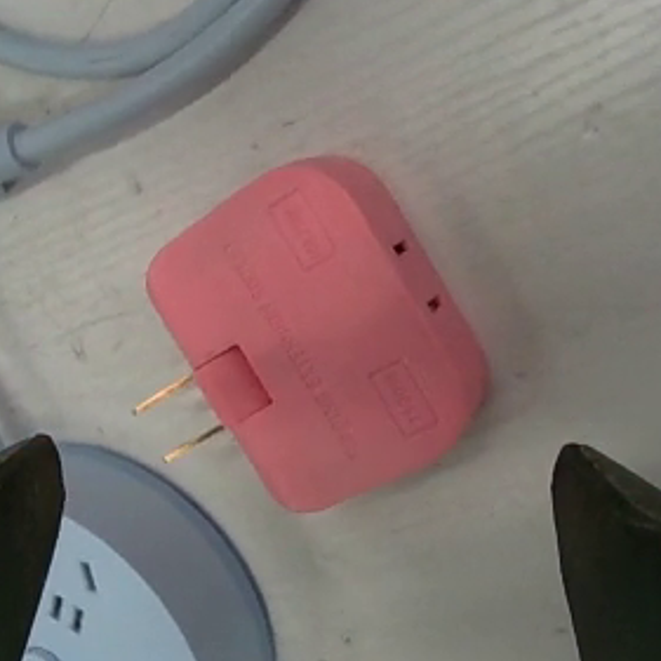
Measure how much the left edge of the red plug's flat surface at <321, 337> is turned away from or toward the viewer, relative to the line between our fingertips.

24 deg away

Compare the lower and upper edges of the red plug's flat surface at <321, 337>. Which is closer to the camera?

upper

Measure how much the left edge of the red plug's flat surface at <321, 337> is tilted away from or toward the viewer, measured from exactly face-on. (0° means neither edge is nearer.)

27 deg away

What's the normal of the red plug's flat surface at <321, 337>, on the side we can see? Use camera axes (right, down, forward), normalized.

x=-0.42, y=0.28, z=-0.86

